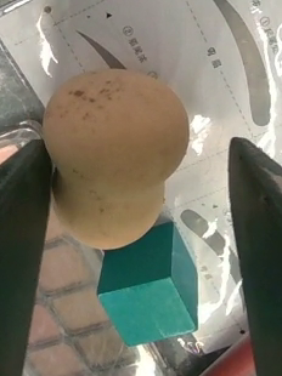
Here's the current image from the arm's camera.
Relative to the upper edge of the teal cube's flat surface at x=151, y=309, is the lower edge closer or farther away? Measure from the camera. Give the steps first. Normal (right, down, forward): x=-0.09, y=0.57, z=-0.82
Result: farther away
